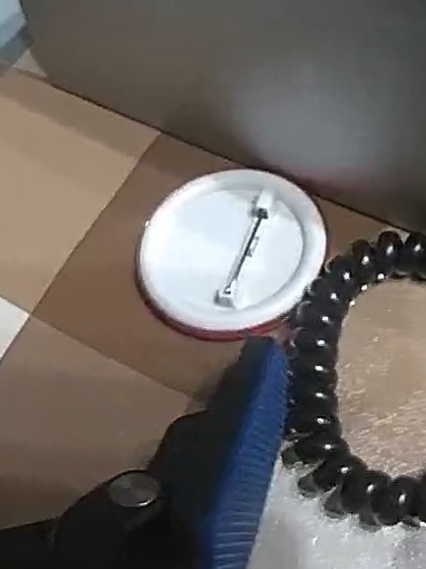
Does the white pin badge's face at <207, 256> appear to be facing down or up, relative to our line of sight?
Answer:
Up.
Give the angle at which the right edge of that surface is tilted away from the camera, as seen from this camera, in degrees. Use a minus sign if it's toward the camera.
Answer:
-13
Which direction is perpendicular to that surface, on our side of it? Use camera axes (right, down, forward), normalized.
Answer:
[-0.18, -0.52, -0.83]
